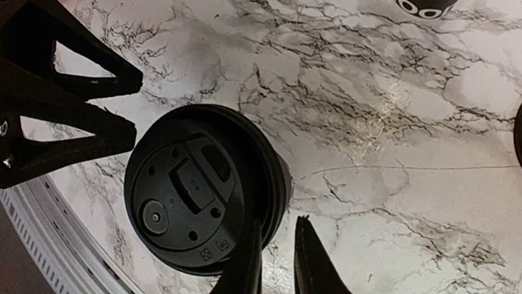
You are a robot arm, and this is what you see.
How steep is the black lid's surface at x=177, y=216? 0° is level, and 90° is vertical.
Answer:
5 deg
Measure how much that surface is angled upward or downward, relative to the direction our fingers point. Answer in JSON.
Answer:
{"direction": "up", "degrees": 41}
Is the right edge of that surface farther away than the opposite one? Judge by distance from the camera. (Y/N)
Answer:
N
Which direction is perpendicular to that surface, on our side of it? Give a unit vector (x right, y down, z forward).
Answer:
[-0.34, -0.04, -0.94]
